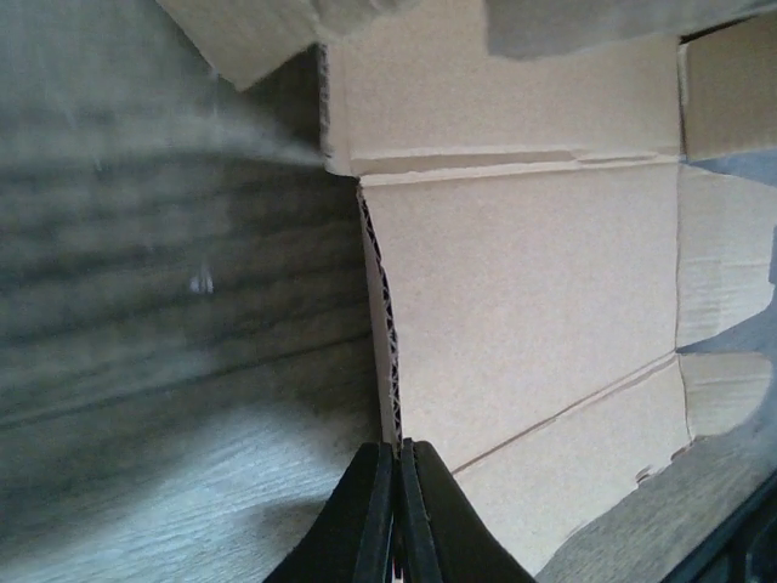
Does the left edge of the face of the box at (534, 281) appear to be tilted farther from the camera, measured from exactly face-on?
No.
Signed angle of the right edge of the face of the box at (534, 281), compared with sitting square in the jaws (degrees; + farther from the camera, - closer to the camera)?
34
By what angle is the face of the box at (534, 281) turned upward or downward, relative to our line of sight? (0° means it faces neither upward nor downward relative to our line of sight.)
Down by 8°.
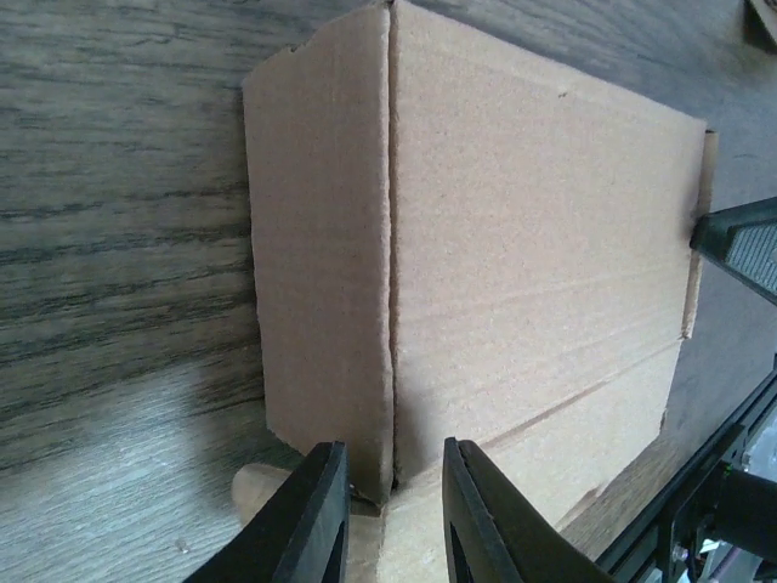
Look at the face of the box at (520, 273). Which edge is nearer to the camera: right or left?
Left.
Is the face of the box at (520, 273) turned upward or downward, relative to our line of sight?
Down.
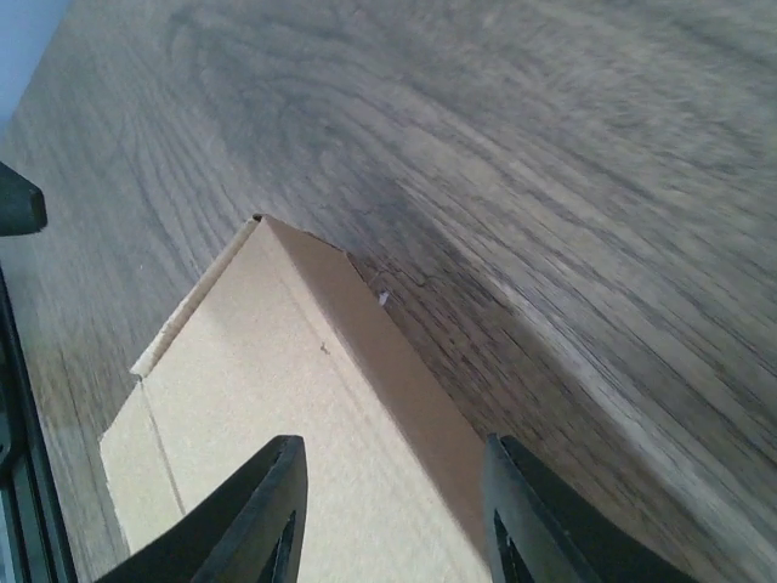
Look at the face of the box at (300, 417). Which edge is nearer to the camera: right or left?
Right.
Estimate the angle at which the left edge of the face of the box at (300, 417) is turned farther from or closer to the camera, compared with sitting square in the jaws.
Farther by 34°.
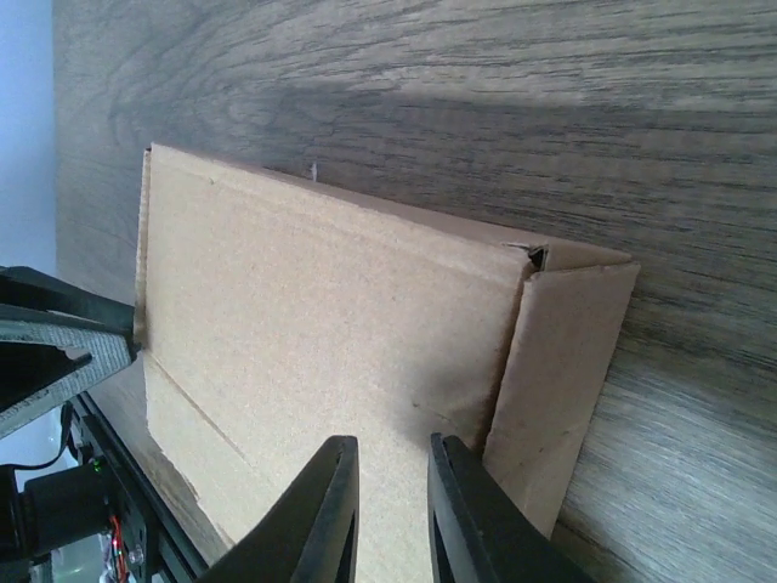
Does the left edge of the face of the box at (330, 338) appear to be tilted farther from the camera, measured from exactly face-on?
Yes.
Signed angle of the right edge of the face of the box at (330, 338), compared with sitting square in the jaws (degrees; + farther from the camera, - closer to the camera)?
-43
